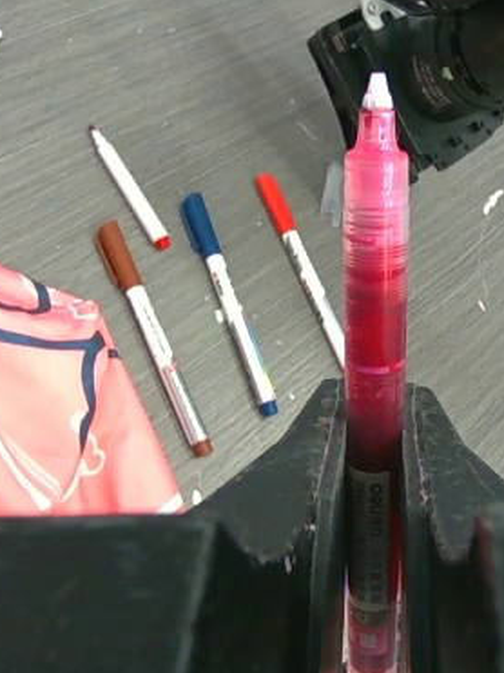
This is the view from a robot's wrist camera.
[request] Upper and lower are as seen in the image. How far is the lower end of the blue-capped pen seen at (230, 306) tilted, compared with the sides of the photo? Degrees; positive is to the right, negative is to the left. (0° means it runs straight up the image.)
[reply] 21
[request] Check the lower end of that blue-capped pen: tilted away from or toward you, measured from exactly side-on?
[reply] toward me
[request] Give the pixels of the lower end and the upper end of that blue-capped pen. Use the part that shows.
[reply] (272, 415) and (188, 195)
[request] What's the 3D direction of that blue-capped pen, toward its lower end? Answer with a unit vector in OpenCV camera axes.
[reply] x=0.35, y=0.91, z=-0.23
